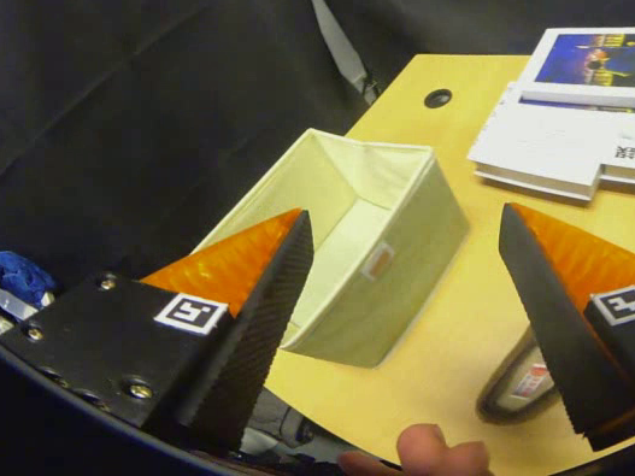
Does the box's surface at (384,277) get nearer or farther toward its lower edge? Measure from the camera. Farther
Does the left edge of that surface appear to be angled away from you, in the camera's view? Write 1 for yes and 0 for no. 0
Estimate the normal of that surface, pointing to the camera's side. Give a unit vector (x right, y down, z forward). x=0.68, y=0.36, z=-0.64
